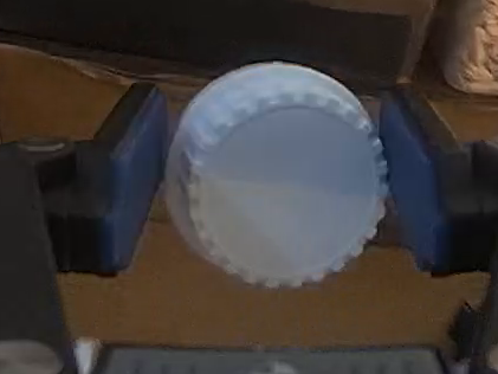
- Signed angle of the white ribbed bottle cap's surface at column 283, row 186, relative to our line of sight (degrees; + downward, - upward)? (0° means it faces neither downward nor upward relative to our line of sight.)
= 20
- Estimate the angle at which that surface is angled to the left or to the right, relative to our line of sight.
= 6 degrees right
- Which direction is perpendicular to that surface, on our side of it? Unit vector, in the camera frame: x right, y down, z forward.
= (0.06, 0.34, -0.94)
